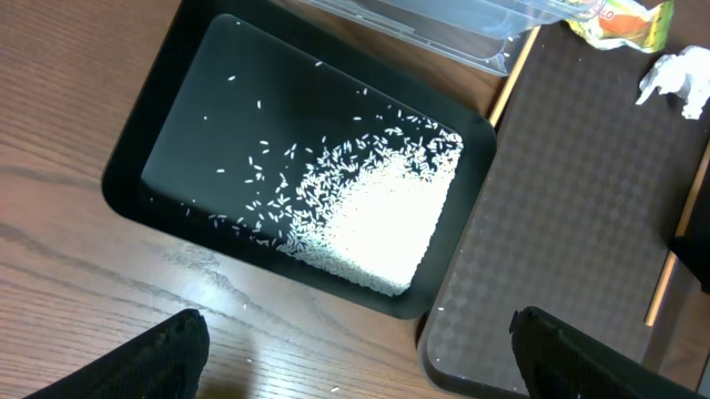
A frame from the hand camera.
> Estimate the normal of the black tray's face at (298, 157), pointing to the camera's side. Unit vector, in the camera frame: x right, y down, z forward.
x=0.20, y=0.06, z=-0.98
